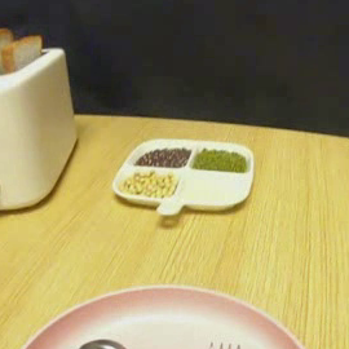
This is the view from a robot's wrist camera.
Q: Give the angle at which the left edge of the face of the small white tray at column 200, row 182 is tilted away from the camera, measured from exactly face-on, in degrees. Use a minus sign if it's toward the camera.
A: 1
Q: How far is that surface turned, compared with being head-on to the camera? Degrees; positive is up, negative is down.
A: 58
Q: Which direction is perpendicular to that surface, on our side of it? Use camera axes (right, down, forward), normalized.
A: x=-0.05, y=-0.86, z=-0.51
